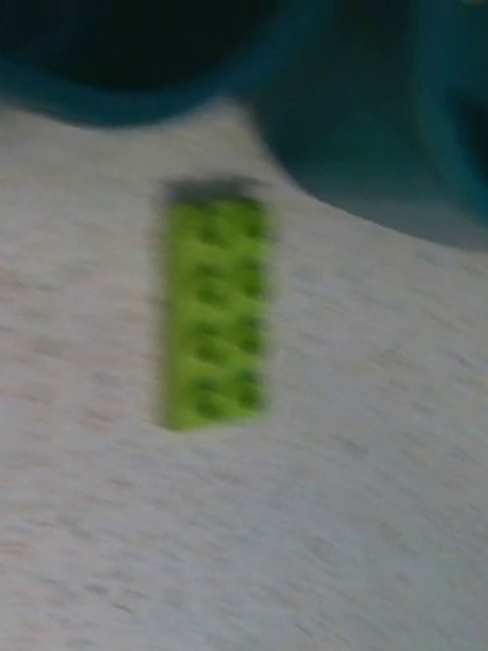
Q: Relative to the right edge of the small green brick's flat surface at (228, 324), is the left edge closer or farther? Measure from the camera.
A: closer
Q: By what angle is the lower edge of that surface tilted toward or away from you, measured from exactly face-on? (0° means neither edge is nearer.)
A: 7° away
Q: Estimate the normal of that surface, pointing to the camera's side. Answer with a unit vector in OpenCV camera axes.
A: (0.62, 0.11, -0.78)
